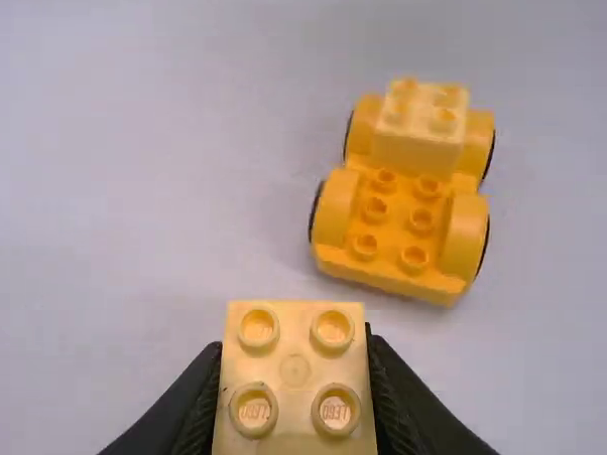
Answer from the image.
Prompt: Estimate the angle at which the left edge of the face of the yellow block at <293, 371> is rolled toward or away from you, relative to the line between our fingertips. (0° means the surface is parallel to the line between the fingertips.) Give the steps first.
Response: Normal (right, down, forward): (0.01, -0.55, -0.83)
Line between the fingertips: (1.00, -0.01, 0.02)
Result: 0°

